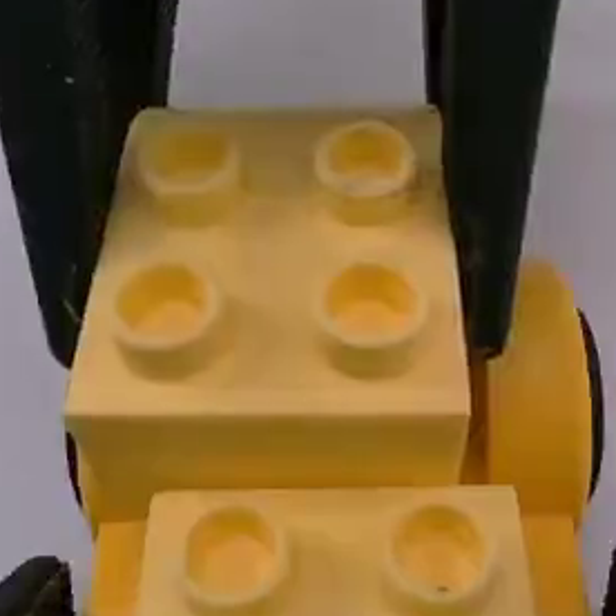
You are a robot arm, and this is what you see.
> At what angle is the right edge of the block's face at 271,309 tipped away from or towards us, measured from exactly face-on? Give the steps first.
Normal (right, down, forward): x=-0.03, y=-0.56, z=-0.83
Result: towards by 4°
